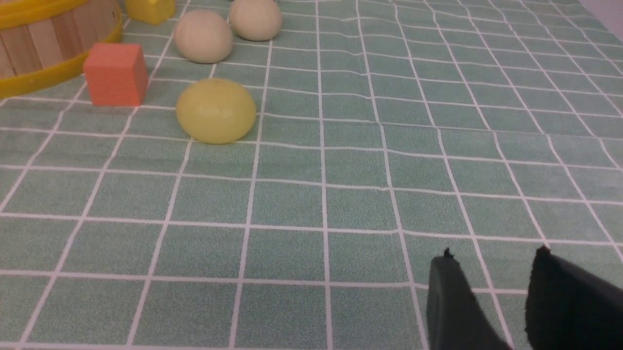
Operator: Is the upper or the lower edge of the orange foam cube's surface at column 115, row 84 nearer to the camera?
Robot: The upper edge
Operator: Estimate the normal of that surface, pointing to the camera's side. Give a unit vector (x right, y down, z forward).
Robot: [0.11, 0.69, -0.72]
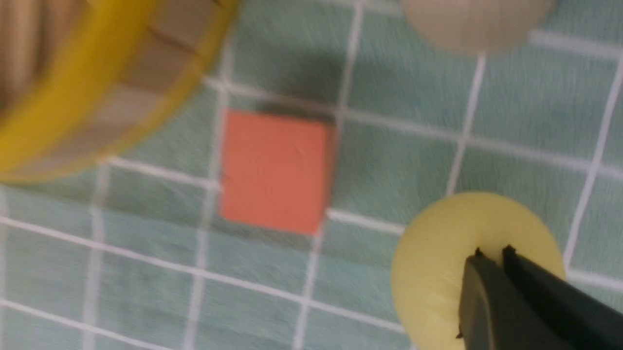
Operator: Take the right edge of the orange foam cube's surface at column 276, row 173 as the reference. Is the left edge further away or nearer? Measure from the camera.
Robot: Further away
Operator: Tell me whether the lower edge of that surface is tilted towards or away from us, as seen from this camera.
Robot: Away from us
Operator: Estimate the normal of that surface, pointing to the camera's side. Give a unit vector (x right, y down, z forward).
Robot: [-0.14, 0.16, -0.98]
